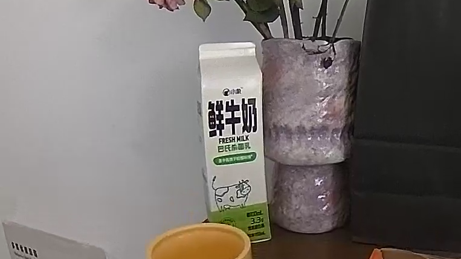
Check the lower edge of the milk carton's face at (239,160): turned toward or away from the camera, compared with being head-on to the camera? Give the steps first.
Normal (right, down, forward): x=0.16, y=0.17, z=-0.97
Result: Away

